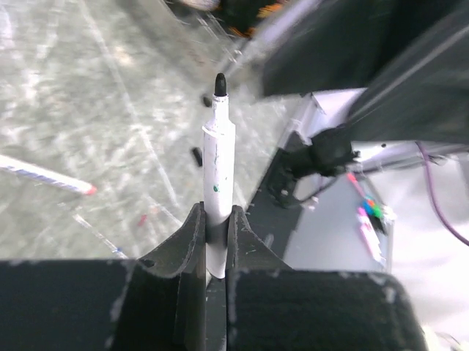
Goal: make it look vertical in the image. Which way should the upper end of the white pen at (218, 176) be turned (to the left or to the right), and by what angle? turn it to the left by 2°
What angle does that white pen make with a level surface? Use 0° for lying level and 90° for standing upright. 38°
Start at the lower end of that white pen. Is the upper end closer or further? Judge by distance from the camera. closer
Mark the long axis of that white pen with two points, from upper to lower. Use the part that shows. (221, 73) and (215, 278)
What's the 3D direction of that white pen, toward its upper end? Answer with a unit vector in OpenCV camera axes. (0.05, -0.85, -0.53)
